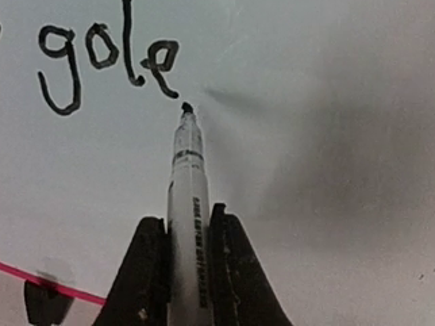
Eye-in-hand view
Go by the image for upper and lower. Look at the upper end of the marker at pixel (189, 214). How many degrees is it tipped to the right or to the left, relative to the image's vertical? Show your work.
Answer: Ends: upper (190, 103); lower (188, 325)
Result: 0 degrees.
